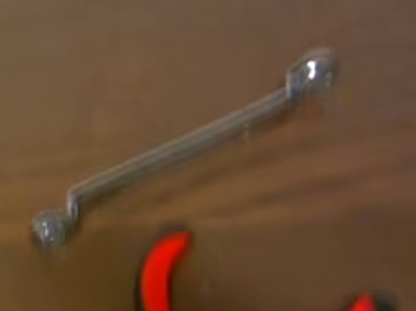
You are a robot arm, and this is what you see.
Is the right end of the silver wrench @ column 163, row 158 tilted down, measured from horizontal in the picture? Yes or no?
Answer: no
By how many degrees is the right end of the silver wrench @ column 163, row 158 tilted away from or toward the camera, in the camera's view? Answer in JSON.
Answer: {"direction": "away", "degrees": 33}
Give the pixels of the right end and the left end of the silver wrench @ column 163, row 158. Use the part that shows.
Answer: column 343, row 69 and column 27, row 225
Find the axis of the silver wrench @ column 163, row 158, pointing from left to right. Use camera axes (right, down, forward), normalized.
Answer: x=0.74, y=-0.37, z=0.56
